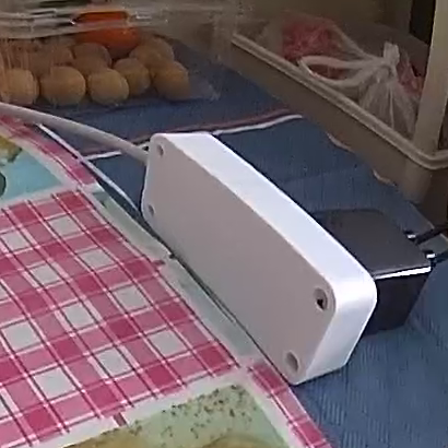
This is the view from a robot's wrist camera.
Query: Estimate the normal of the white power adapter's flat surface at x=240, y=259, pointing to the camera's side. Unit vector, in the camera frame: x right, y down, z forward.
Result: x=-0.72, y=0.11, z=-0.69
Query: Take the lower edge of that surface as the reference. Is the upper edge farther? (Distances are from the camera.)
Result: no
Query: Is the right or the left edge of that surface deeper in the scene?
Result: left
